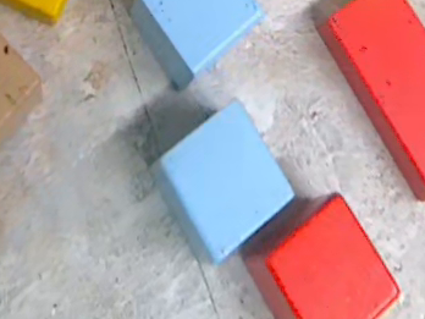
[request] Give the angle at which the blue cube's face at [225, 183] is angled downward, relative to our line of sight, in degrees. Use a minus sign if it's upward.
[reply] -3
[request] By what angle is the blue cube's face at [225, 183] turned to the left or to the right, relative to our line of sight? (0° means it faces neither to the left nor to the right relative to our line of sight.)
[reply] Right by 9 deg.
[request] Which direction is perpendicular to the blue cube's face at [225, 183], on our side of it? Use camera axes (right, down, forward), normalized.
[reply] (0.14, -0.07, -0.99)
